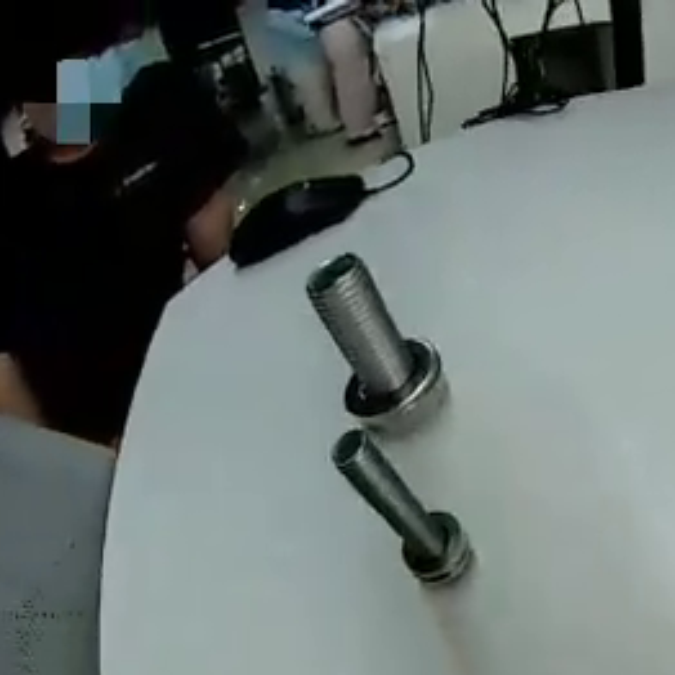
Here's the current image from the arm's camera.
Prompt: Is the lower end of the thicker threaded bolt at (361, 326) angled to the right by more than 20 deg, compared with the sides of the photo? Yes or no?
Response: Yes

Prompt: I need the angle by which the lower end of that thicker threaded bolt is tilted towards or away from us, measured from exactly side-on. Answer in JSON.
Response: {"direction": "away", "degrees": 31}

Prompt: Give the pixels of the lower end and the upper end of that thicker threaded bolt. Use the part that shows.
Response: (398, 390) and (327, 261)

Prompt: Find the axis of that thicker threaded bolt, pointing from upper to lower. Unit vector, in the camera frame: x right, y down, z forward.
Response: [0.47, 0.73, 0.49]

